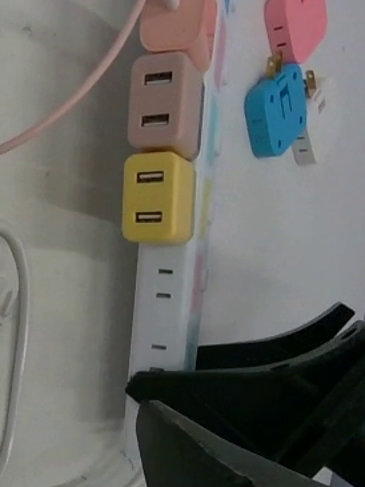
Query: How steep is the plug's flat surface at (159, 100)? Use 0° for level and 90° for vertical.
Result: 67°
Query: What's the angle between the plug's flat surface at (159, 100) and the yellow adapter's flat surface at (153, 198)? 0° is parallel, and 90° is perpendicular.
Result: 6°
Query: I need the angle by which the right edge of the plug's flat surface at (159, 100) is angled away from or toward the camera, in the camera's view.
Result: 13° toward
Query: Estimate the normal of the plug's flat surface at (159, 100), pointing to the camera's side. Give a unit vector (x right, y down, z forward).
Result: (-0.17, -0.02, -0.99)
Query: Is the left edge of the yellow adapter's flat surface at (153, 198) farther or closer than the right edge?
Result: Farther
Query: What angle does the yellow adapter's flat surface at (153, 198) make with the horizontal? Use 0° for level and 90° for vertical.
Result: 67°
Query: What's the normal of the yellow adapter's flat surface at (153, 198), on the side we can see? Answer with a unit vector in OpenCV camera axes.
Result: (-0.18, 0.09, -0.98)
